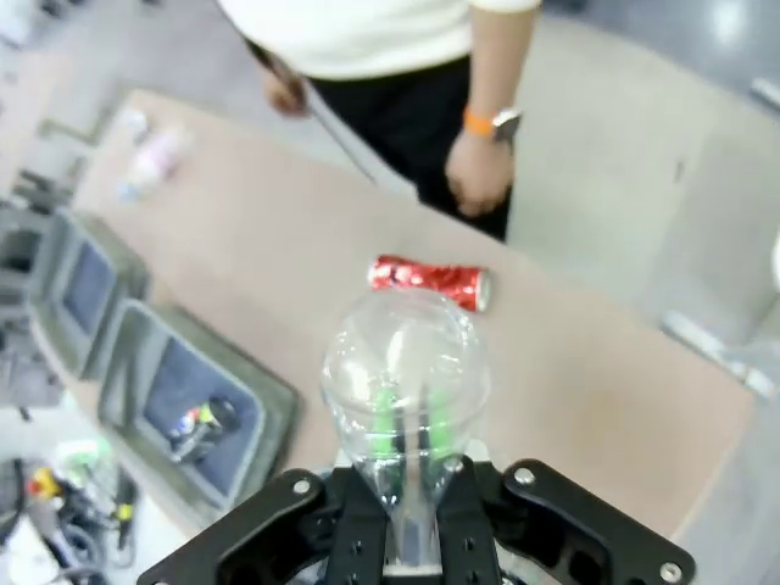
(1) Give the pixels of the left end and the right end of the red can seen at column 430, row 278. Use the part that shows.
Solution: column 370, row 263 and column 490, row 292
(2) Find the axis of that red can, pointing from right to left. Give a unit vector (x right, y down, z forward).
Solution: [-0.90, -0.23, 0.36]
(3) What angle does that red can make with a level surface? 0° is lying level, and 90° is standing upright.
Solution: 1 deg.
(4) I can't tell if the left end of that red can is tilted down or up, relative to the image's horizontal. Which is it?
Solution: Up.
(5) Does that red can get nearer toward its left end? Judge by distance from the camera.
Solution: No.
